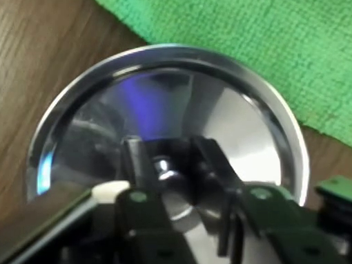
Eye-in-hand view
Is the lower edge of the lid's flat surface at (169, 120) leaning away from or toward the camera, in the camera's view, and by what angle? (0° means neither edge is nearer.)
away from the camera by 7 degrees
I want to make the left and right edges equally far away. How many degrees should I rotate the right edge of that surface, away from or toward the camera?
turn it toward the camera by 5 degrees
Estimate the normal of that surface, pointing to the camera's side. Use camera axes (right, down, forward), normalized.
x=0.10, y=0.14, z=-0.98
